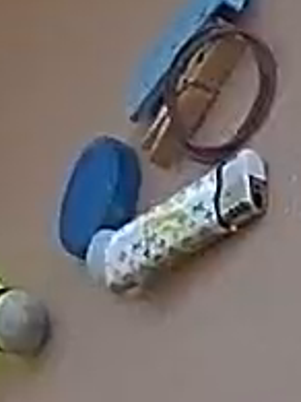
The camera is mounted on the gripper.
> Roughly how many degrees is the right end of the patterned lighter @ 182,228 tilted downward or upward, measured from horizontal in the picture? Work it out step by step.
Ends: right 271,176; left 93,280
Result: 31° up
